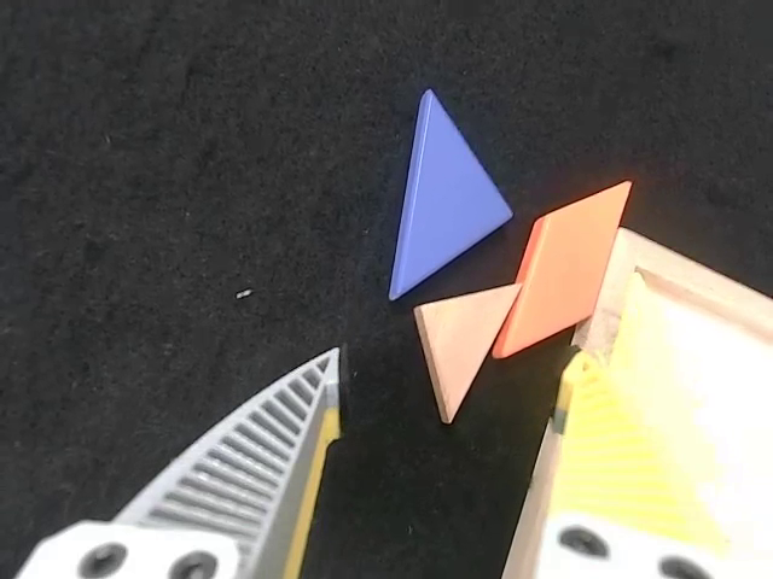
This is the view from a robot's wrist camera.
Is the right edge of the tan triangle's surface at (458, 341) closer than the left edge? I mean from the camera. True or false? False.
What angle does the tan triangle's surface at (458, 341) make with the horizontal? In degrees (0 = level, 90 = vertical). 2 degrees.
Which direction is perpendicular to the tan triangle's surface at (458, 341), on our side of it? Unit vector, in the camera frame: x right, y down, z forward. (0.25, -0.12, -0.96)
